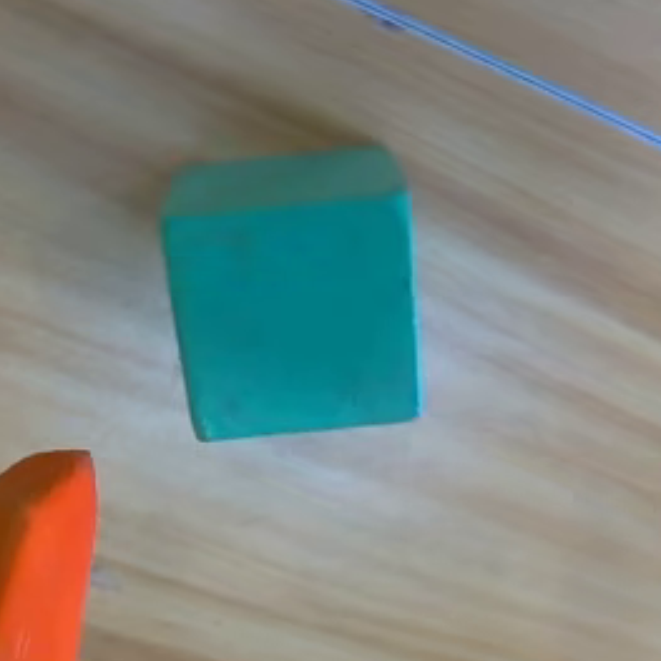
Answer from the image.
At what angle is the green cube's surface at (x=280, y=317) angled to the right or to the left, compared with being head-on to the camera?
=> 0 degrees
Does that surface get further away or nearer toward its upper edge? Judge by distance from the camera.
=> nearer
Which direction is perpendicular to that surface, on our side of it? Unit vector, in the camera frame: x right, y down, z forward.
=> x=0.04, y=0.35, z=-0.94
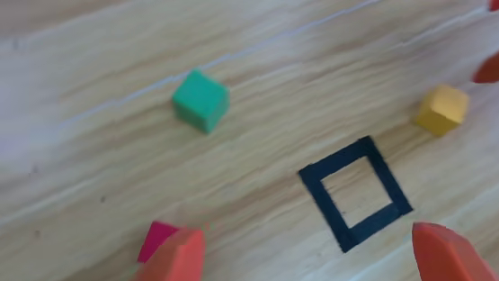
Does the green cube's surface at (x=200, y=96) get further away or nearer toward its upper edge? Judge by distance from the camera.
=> further away
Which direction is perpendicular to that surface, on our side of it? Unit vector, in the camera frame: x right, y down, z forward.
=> x=0.08, y=-0.37, z=-0.93
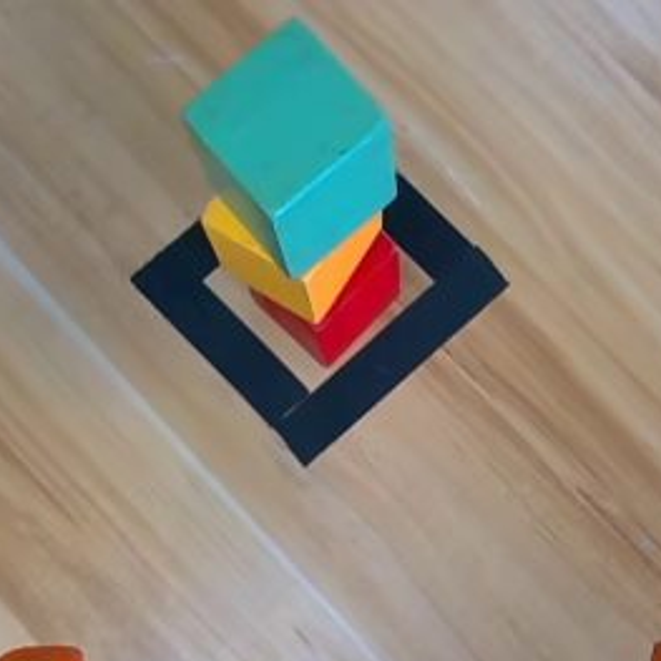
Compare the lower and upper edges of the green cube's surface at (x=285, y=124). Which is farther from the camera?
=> upper
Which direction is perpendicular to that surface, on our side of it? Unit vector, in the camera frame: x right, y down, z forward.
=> x=-0.09, y=-0.33, z=-0.94
